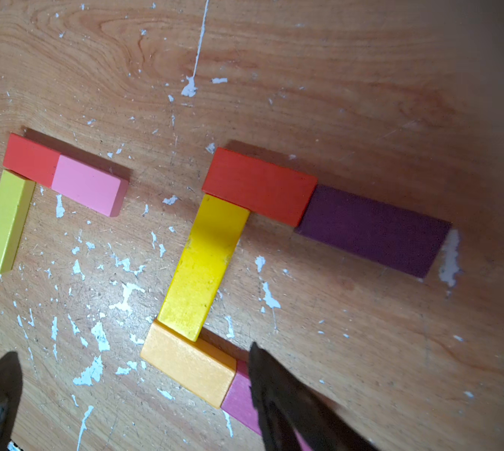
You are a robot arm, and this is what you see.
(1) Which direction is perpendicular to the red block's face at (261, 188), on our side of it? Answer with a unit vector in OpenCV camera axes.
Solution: [0.04, 0.03, -1.00]
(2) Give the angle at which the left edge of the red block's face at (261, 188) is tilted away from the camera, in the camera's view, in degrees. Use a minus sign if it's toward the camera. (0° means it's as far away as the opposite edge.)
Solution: -4
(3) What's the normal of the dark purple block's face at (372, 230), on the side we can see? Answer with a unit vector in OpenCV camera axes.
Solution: [0.05, 0.07, -1.00]
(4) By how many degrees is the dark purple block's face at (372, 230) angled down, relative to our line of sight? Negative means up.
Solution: 5
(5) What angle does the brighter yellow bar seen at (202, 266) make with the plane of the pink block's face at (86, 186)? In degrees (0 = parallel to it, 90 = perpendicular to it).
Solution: 2°
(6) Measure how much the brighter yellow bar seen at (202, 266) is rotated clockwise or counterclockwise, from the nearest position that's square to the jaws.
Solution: clockwise by 19°
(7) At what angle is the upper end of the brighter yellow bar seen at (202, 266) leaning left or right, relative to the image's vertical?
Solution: right by 20°
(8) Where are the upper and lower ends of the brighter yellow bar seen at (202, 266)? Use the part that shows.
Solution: (225, 200) and (178, 333)
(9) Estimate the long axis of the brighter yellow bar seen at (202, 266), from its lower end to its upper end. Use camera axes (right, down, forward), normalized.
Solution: [0.35, -0.94, -0.01]
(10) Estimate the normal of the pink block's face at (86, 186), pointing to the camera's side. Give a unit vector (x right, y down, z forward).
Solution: [0.03, 0.06, -1.00]
